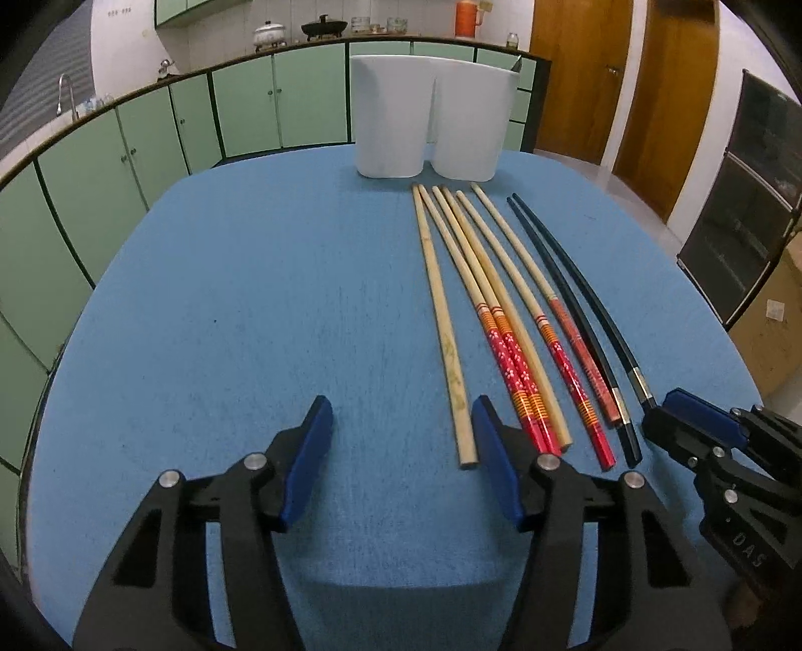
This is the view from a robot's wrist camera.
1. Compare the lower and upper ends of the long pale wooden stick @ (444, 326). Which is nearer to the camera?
Lower
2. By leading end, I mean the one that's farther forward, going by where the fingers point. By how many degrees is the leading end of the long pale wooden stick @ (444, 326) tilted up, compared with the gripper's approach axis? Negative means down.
35
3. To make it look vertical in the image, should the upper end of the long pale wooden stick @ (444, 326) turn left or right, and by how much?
Turn it 11 degrees right
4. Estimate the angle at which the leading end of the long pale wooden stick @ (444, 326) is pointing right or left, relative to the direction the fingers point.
4 degrees left
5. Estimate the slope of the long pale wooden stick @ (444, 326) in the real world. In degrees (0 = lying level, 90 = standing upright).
0 degrees
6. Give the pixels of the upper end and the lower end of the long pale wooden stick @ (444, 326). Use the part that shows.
(413, 186) and (469, 468)
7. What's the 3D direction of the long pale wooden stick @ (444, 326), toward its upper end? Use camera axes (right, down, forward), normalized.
(-0.06, -0.77, 0.64)
